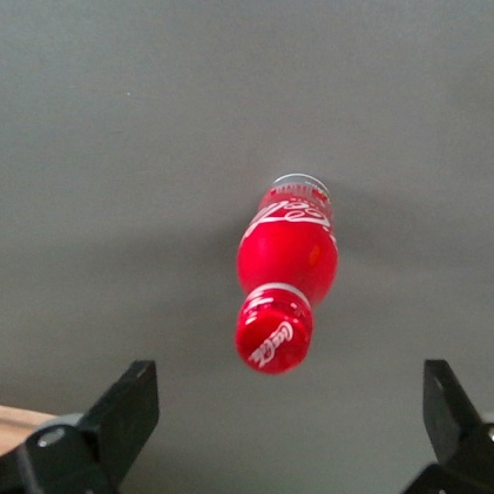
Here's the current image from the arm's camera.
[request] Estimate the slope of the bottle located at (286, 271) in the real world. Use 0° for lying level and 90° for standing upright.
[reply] 77°.
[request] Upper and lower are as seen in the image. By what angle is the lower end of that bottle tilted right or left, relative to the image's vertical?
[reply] Left by 12°.
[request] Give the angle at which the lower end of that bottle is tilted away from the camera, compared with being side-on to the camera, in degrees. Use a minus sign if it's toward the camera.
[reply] -58
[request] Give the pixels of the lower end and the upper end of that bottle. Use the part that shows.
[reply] (264, 372) and (306, 174)
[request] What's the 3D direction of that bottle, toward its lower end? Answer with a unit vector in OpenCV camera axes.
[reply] [-0.19, 0.53, -0.83]
